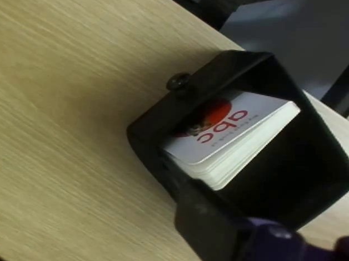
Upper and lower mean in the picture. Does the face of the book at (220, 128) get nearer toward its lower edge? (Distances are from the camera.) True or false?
true

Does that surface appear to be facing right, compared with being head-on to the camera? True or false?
false

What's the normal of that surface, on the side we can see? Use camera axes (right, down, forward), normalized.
(-0.45, -0.76, -0.46)

